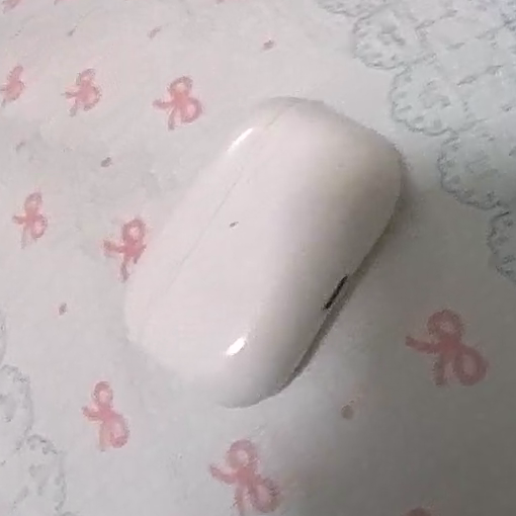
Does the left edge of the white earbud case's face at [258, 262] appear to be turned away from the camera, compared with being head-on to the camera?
yep

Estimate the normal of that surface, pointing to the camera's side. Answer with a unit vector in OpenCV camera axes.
[-0.41, -0.34, -0.85]

